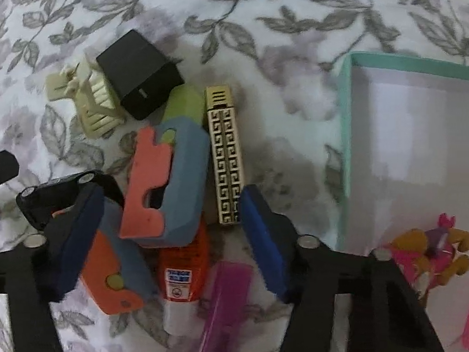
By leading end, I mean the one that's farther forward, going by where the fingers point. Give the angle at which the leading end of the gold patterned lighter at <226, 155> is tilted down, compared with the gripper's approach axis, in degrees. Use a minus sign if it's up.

-51

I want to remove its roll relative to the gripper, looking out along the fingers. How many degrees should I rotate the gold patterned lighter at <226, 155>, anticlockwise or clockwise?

turn it 2° clockwise

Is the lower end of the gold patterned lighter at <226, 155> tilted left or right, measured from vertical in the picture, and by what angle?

6° right

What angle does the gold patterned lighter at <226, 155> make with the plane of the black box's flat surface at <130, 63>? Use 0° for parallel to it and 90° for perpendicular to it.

4°

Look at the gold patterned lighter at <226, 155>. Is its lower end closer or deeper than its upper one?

closer

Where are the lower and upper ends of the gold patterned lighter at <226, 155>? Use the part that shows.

<231, 225> and <218, 85>

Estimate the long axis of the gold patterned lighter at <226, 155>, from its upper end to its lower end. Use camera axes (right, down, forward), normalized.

(0.10, 0.98, -0.18)

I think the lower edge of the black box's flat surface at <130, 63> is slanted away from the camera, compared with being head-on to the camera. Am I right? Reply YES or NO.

NO

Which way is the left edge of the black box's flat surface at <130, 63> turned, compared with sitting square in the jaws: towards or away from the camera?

away

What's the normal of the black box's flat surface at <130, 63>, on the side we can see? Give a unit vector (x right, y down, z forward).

(-0.12, -0.23, -0.96)

